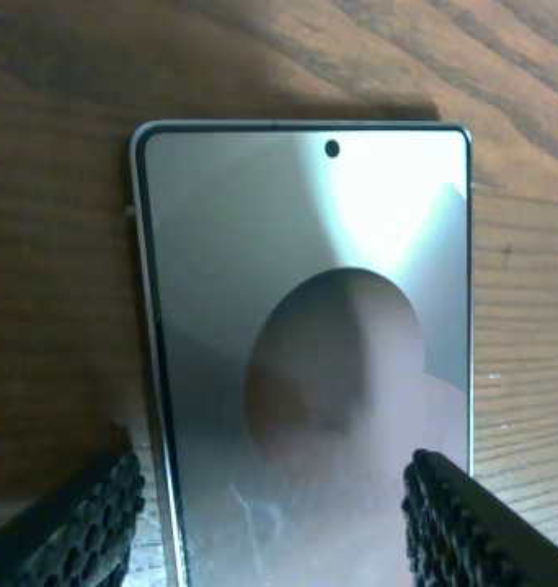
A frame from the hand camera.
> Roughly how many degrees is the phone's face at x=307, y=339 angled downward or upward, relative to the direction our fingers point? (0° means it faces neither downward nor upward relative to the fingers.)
Up by 18 degrees
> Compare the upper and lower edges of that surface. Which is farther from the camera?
Lower
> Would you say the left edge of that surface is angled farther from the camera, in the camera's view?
No
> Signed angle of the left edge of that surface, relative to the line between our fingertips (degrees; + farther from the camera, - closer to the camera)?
-27
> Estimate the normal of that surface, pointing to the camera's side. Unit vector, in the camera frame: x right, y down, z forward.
[0.47, 0.13, -0.88]
